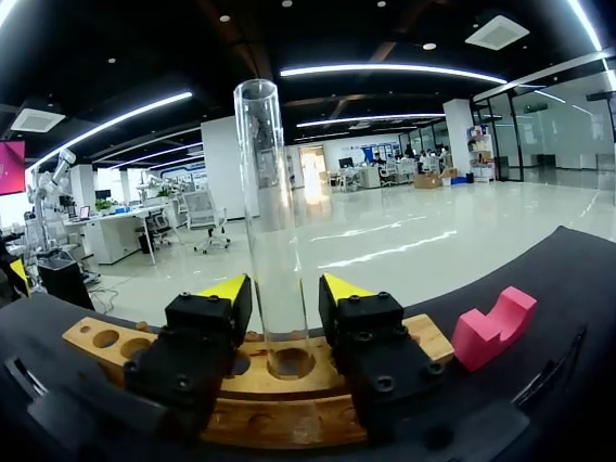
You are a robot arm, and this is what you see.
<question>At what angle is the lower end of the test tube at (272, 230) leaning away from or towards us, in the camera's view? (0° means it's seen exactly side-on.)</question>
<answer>6 degrees away from us</answer>
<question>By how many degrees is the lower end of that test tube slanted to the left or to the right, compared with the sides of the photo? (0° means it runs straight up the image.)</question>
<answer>7 degrees to the right</answer>
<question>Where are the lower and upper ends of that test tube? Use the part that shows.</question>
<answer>(293, 378) and (258, 79)</answer>
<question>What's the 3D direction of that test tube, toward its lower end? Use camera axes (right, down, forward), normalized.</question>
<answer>[0.11, 0.99, 0.08]</answer>
